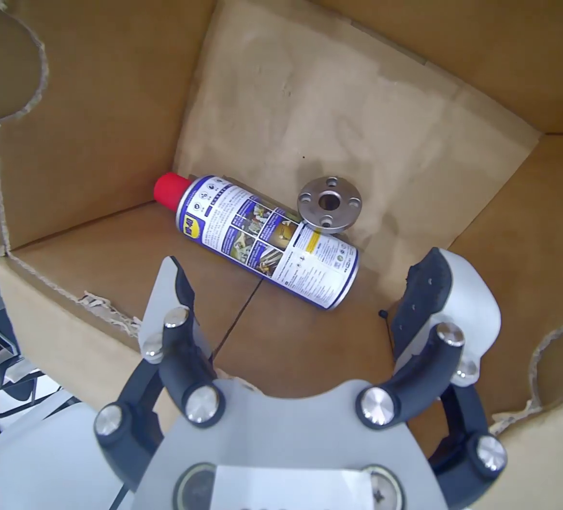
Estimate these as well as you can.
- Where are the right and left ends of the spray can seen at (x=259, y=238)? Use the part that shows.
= (x=349, y=287) and (x=157, y=181)
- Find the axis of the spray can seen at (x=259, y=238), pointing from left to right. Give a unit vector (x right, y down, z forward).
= [0.87, 0.49, -0.04]
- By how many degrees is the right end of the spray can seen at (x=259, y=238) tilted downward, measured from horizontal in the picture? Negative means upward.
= 29
